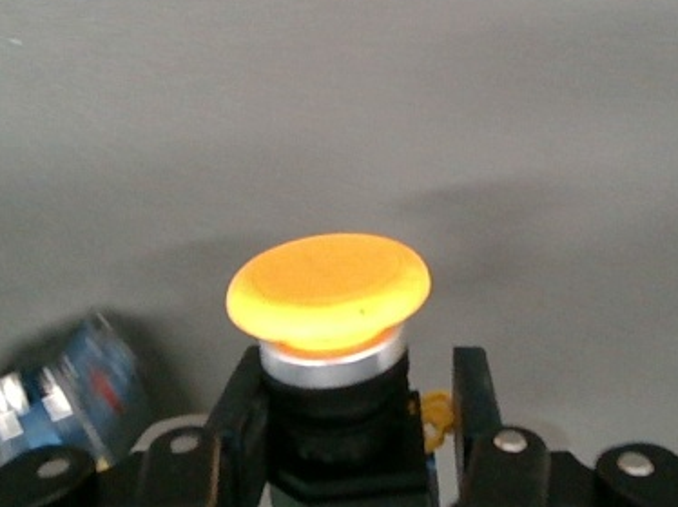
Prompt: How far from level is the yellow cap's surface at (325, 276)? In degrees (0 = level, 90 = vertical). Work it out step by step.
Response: Normal (right, down, forward): (-0.11, -0.90, -0.41)
Up: (0.00, 0.39, -0.92)
Result: 88 degrees.

